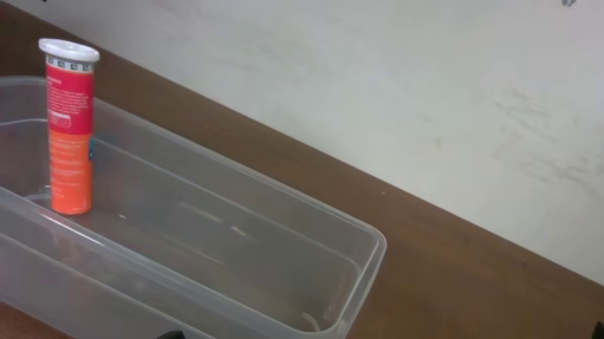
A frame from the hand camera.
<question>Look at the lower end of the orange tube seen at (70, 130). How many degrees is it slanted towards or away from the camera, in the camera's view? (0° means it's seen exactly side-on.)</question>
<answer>27° away</answer>
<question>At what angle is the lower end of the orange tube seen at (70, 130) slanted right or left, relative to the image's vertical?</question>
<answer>1° right</answer>
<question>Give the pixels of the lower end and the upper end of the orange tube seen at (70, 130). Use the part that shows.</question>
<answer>(71, 214) and (68, 41)</answer>
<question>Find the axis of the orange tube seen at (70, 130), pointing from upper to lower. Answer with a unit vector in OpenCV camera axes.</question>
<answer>x=-0.27, y=0.86, z=0.43</answer>
